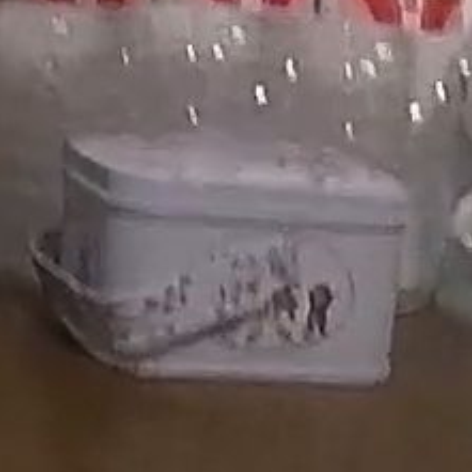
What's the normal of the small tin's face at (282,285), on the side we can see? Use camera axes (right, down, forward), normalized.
[0.40, 0.17, -0.90]
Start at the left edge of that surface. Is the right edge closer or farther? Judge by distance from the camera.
Farther.
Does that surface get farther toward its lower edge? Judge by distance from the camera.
Yes.
